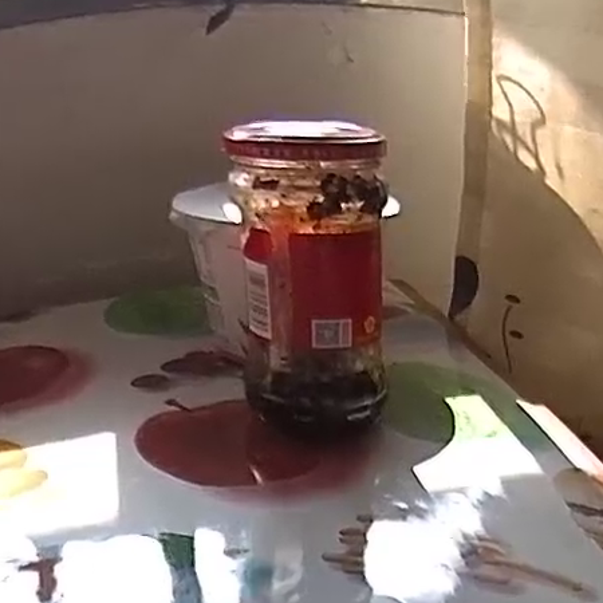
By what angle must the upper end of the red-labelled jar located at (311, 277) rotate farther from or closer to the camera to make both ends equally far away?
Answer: Turn it 17° farther from the camera
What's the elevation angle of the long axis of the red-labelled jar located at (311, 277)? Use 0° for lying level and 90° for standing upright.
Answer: 88°
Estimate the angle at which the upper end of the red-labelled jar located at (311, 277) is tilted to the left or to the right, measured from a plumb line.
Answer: 0°
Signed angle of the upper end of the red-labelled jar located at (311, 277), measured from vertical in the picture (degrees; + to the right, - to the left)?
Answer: -2
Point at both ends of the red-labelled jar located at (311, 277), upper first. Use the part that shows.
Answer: (302, 119) and (313, 438)
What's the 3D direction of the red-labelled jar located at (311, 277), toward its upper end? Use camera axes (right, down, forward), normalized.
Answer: [0.00, -0.95, -0.30]
